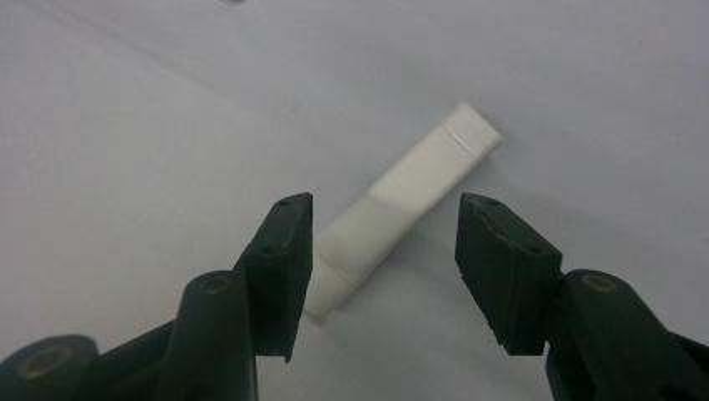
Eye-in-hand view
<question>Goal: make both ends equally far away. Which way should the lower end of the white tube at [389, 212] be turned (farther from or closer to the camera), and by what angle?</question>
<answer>Turn it 1° closer to the camera.</answer>
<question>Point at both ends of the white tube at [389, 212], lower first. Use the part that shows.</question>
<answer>[300, 305] and [480, 116]</answer>
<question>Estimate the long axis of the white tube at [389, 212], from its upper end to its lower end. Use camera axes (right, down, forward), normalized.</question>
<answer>x=-0.69, y=0.73, z=0.05</answer>
